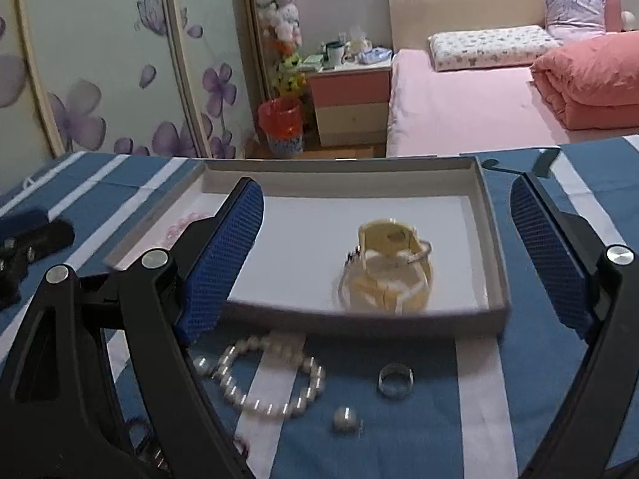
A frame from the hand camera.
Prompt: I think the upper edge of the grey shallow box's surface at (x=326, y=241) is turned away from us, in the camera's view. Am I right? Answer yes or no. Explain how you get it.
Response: Normal (right, down, forward): x=-0.18, y=-0.75, z=-0.63
Result: yes

